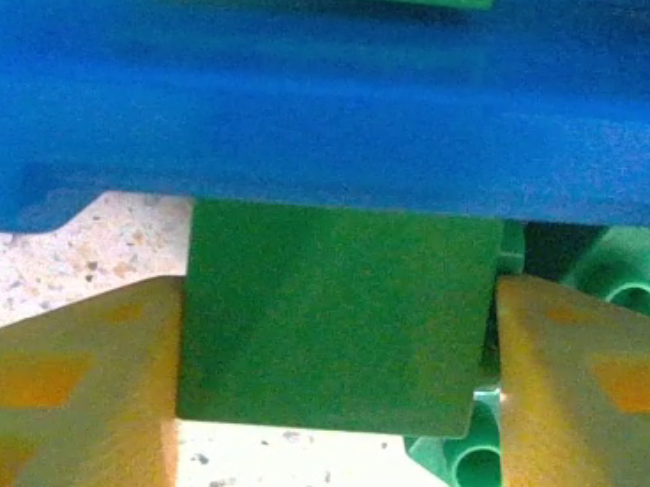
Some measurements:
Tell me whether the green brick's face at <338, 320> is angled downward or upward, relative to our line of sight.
down

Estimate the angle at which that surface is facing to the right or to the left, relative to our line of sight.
right by 1 deg

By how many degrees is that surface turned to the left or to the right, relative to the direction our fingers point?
right by 2 deg

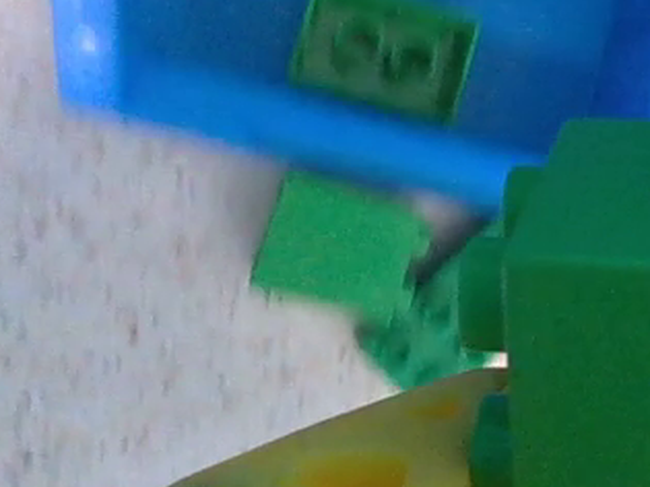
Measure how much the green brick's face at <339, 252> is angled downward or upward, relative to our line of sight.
down by 8 deg

